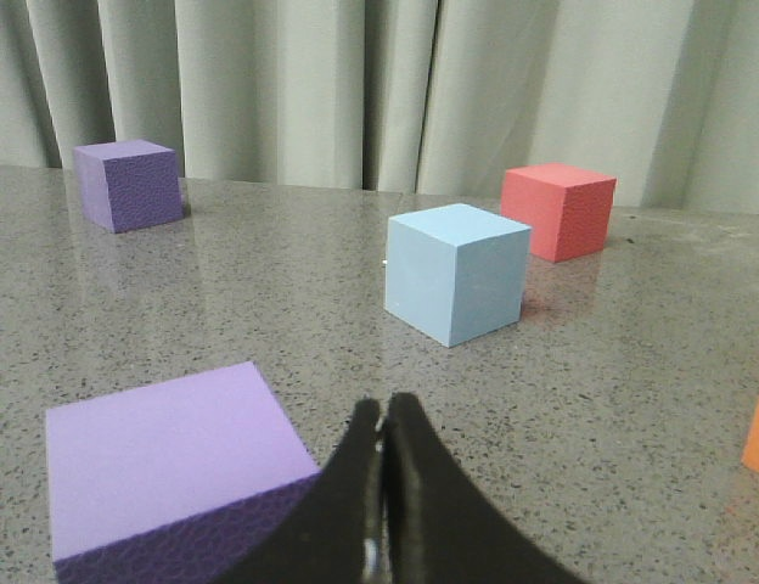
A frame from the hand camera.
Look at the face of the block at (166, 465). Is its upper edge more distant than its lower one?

Yes.

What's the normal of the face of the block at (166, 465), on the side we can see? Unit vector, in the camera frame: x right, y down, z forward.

[0.04, -0.90, -0.43]

